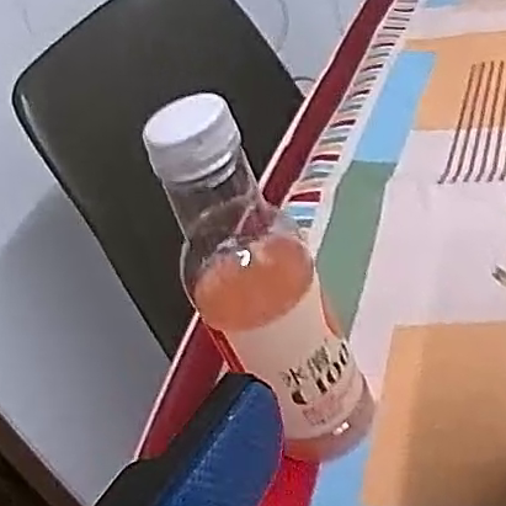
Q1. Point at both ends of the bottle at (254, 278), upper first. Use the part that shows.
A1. (173, 101) and (350, 448)

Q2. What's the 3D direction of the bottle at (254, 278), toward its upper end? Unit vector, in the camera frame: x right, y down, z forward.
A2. (-0.40, -0.80, -0.45)

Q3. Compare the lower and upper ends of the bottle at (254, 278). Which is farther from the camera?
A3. Lower

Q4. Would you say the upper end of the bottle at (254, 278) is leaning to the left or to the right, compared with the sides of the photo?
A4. Left

